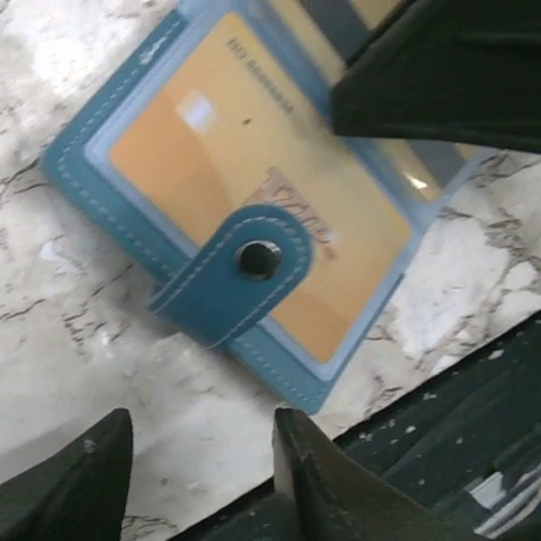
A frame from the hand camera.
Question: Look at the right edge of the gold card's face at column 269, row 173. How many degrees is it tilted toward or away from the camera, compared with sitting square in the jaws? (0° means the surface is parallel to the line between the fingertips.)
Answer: Away from the camera by 26°

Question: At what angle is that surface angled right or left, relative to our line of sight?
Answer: Right by 31°

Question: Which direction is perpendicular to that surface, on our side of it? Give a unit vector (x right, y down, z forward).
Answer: (0.51, -0.01, -0.86)

